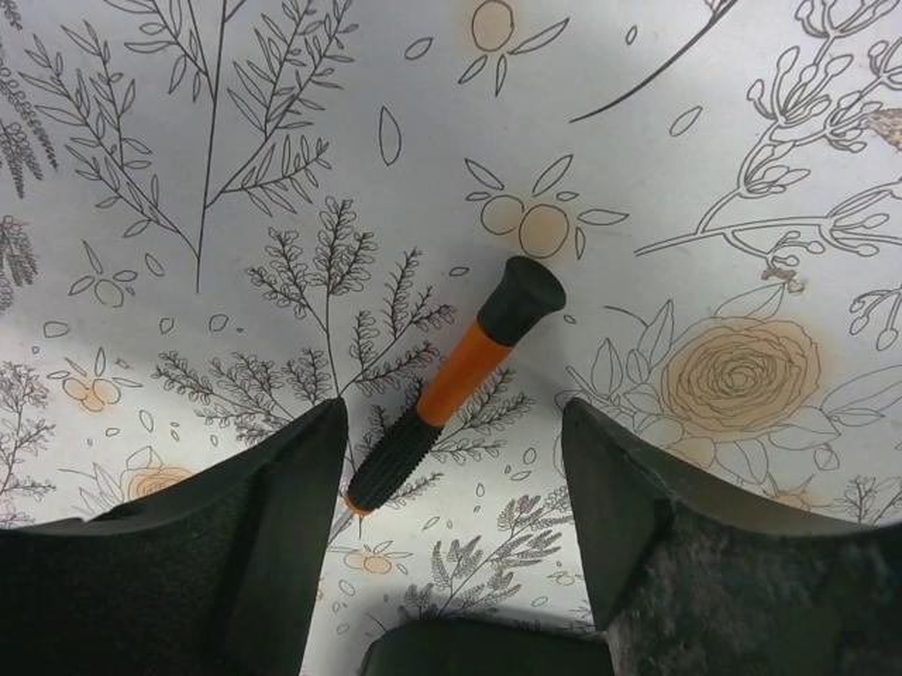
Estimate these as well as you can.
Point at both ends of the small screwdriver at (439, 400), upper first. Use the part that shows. (545, 267) and (328, 541)
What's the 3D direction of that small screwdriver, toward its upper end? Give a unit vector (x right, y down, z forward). (0.51, -0.69, -0.52)
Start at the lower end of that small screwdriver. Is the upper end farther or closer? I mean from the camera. closer
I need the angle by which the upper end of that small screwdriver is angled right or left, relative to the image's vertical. right by 38 degrees
